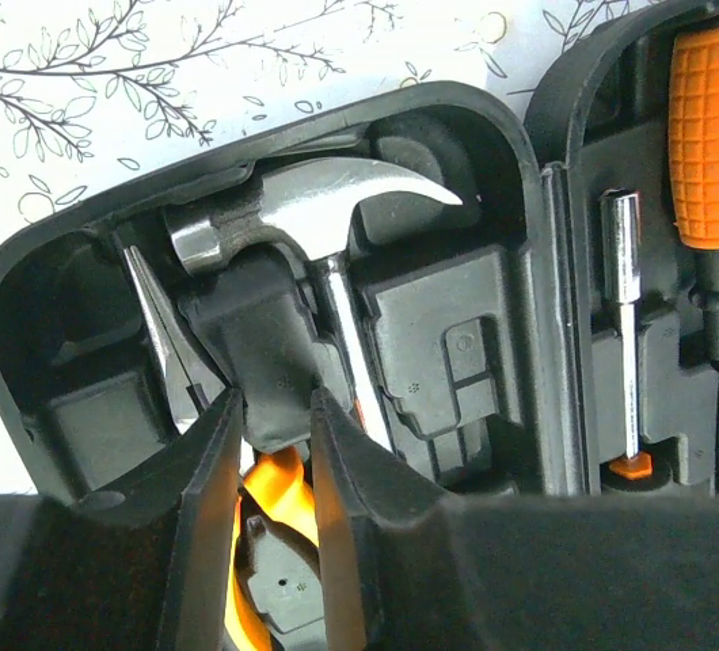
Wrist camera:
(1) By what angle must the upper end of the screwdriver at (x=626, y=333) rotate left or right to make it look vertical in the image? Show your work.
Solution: Ends: upper (x=617, y=189); lower (x=635, y=479)
Result: Turn it 4 degrees right.
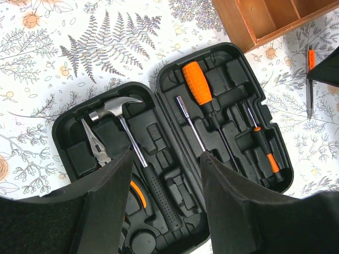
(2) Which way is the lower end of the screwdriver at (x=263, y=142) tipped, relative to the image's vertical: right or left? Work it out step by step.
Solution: Ends: lower (x=281, y=181); upper (x=246, y=105)
Result: Right.
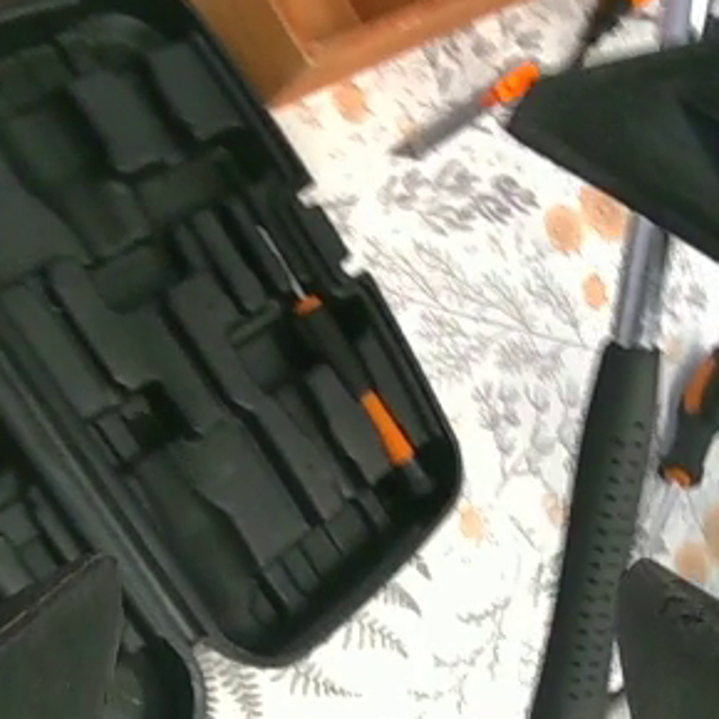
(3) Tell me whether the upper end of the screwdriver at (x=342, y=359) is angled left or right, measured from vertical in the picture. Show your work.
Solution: Ends: upper (x=256, y=226); lower (x=426, y=488)
Result: Left.
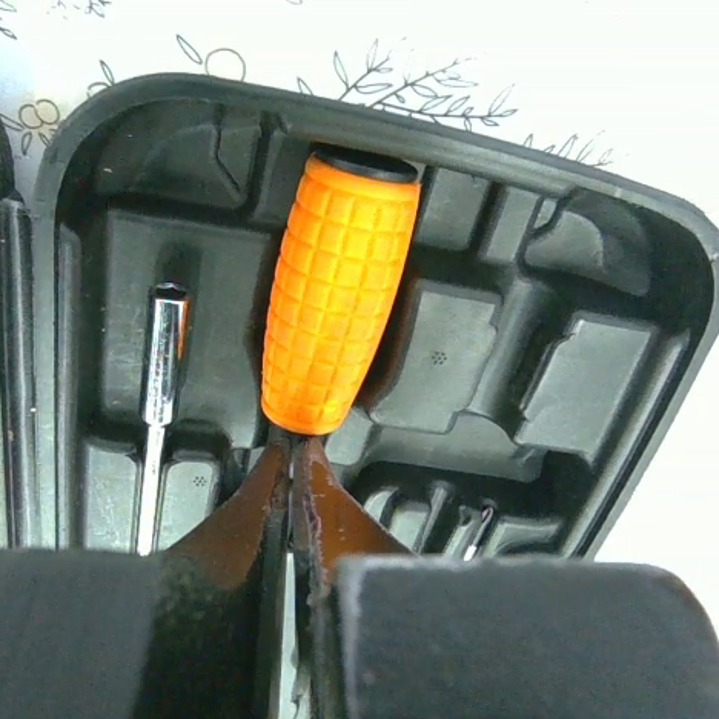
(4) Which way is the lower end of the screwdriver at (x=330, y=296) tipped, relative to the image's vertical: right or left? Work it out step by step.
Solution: Ends: lower (x=297, y=433); upper (x=365, y=151)
Result: Left.
